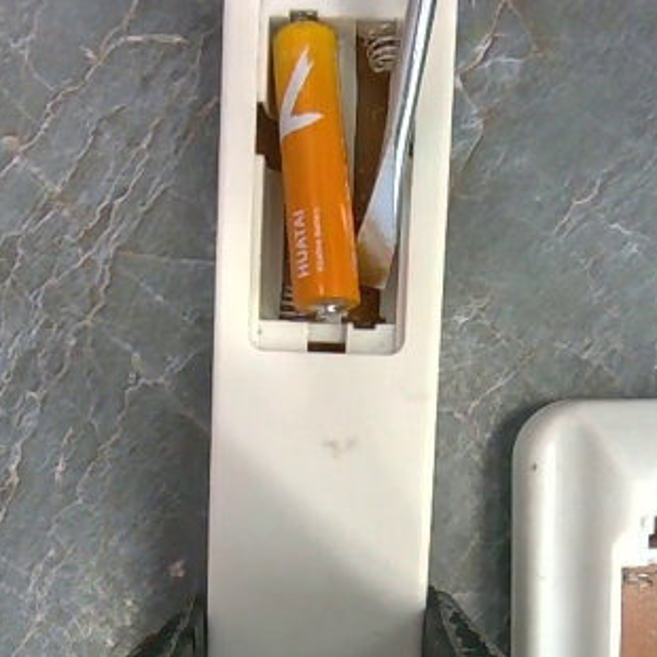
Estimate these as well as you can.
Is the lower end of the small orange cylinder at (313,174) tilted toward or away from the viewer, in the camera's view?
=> Toward
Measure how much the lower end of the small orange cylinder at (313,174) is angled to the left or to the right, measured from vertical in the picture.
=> Right by 5 degrees
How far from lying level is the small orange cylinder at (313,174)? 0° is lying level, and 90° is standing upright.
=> 6 degrees
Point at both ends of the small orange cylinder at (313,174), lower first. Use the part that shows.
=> (325,315) and (301,15)
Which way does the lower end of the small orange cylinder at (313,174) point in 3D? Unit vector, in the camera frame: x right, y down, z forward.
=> (0.08, 0.97, -0.22)
